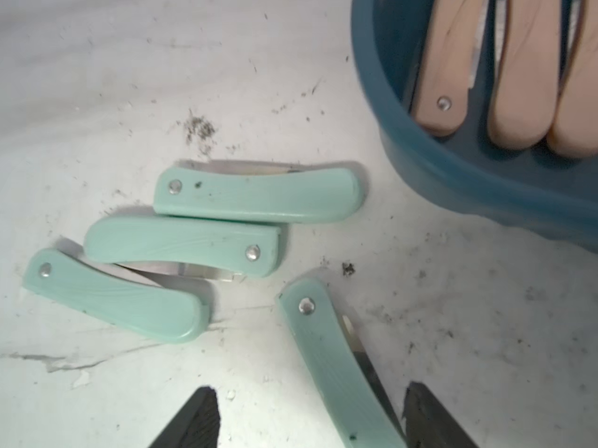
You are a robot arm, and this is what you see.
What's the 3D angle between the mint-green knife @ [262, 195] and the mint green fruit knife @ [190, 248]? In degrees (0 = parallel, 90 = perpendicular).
1°
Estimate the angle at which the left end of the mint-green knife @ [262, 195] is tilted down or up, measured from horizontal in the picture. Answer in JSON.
{"direction": "up", "degrees": 3}
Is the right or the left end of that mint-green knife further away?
the left end
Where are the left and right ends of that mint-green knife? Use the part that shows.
[152, 190] and [363, 200]
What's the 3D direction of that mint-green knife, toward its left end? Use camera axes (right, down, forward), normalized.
(-0.98, -0.06, 0.18)
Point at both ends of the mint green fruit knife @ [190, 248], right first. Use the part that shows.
[279, 255] and [84, 240]
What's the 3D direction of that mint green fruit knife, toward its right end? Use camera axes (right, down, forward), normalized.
(0.98, 0.05, -0.19)
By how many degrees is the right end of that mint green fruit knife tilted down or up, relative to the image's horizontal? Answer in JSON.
{"direction": "down", "degrees": 5}
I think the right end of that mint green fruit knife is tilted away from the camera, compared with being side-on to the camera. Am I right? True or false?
false
